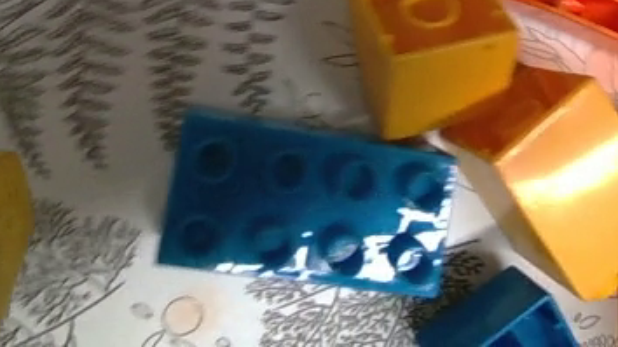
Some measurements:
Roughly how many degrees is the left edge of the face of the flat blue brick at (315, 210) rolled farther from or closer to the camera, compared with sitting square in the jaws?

13° closer.

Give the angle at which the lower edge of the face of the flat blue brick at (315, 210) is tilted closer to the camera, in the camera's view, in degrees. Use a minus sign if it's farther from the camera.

-10

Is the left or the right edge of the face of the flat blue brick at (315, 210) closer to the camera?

Left.

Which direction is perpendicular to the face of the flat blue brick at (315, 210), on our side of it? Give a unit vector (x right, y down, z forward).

(0.18, 0.13, -0.98)

